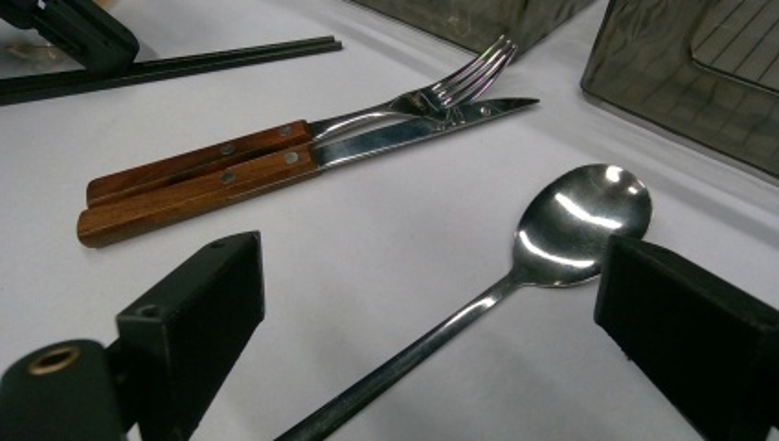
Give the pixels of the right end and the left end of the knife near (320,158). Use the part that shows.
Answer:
(536,95) and (76,231)
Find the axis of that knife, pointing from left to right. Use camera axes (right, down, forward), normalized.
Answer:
x=0.93, y=-0.31, z=0.18
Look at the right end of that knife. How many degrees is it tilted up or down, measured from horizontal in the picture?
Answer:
up by 17°
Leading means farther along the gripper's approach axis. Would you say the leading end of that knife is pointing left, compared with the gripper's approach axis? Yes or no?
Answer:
no
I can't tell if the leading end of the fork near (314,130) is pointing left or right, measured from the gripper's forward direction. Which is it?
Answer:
right
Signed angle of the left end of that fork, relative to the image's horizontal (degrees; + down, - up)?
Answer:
15
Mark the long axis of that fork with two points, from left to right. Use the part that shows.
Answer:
(83,195) and (521,73)
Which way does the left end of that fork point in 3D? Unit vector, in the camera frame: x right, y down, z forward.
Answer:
x=-0.93, y=0.31, z=-0.19
